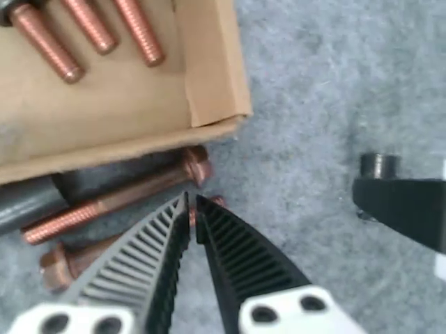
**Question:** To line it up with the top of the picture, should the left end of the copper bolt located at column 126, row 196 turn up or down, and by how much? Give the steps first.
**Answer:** Ends: left column 24, row 239; right column 210, row 159
Result: Turn it up by 23°

